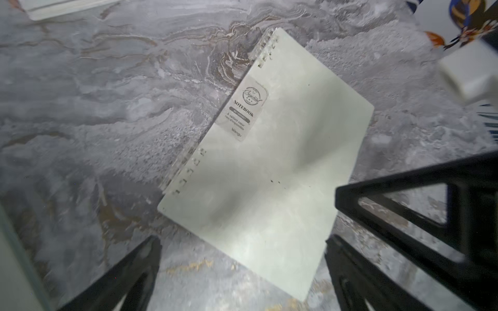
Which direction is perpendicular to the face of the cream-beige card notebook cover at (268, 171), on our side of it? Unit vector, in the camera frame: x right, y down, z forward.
x=0.27, y=-0.16, z=-0.95
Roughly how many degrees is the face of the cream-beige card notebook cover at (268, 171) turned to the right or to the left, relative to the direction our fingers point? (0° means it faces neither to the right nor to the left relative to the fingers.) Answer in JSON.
{"direction": "right", "degrees": 18}
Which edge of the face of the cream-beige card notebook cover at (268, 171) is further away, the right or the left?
Right
